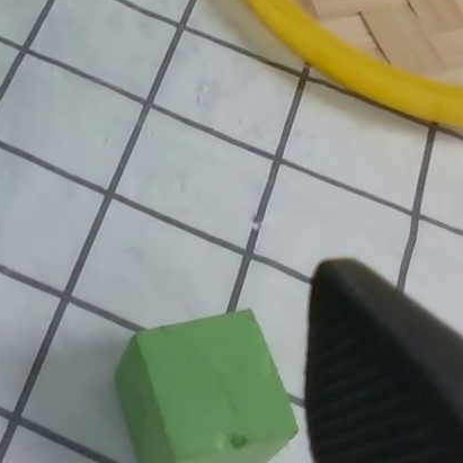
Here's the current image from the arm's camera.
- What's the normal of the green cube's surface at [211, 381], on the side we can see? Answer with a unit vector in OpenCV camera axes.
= [0.27, -0.45, -0.85]
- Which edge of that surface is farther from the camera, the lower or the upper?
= Upper.
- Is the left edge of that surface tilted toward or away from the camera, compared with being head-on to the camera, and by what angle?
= 16° toward.
